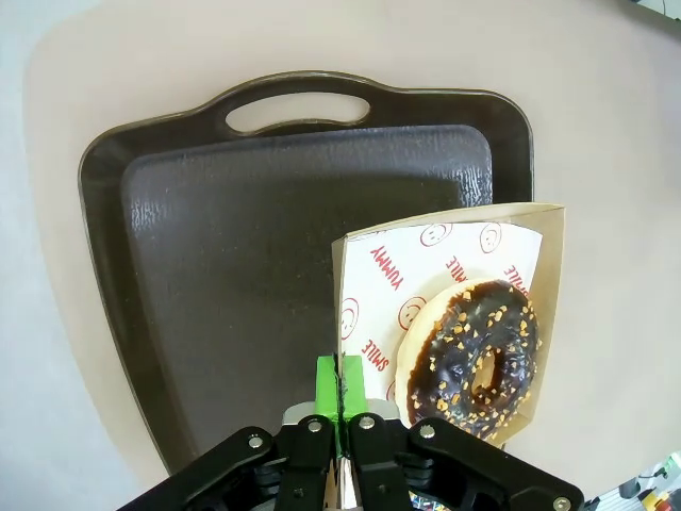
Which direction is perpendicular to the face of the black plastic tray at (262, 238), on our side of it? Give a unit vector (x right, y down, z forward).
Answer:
x=0.08, y=0.25, z=-0.97
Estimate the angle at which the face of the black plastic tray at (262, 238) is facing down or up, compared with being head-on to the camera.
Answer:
Down by 12 degrees
